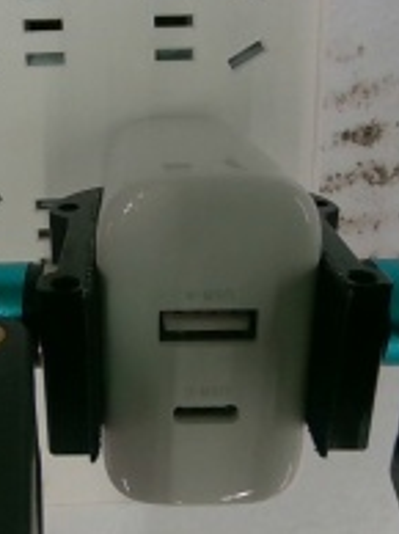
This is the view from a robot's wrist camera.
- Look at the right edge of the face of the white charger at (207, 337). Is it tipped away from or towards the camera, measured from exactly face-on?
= Away.
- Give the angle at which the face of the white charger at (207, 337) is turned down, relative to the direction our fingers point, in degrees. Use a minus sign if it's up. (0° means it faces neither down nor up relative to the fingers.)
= -2
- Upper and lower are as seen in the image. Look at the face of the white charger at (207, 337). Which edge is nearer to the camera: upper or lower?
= Upper.
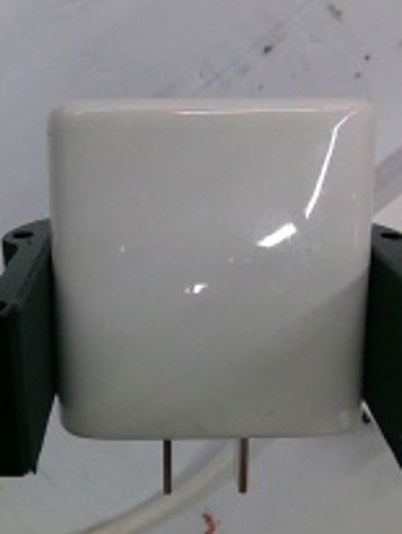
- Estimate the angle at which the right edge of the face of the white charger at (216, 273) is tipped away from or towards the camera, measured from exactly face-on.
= Away by 6 deg.
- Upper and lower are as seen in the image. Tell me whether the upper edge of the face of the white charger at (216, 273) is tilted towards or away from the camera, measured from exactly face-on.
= Towards.
